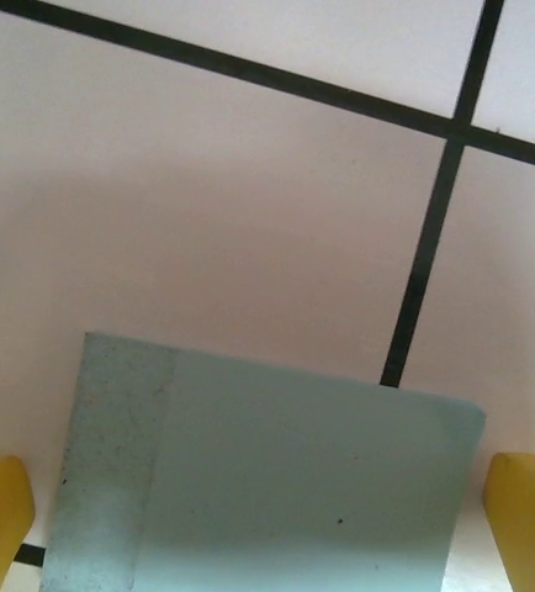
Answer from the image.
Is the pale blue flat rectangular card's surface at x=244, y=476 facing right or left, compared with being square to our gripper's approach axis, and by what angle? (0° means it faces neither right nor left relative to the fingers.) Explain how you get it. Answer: Normal (right, down, forward): [0.08, 0.03, -1.00]
Fingers: [-0.03, -0.44, 0.90]
Result: 3 deg right.
